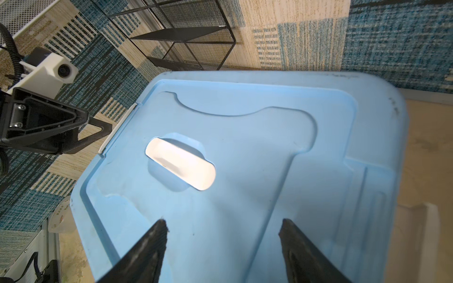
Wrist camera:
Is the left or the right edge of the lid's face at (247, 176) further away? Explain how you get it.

Normal (right, down, forward): [-0.43, -0.48, -0.77]
Result: the left edge

